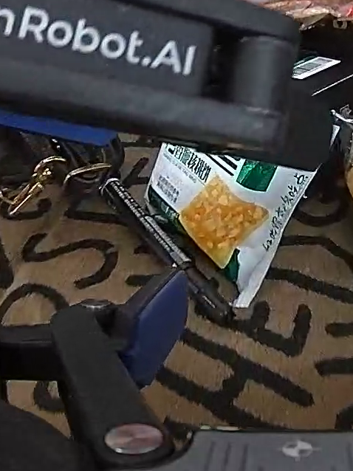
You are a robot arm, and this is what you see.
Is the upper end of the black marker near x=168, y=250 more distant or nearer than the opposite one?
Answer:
More distant
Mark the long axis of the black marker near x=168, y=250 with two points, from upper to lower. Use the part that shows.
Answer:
x=105, y=181 and x=232, y=318
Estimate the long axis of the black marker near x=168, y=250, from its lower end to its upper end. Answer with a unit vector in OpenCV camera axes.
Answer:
[-0.55, -0.57, 0.61]
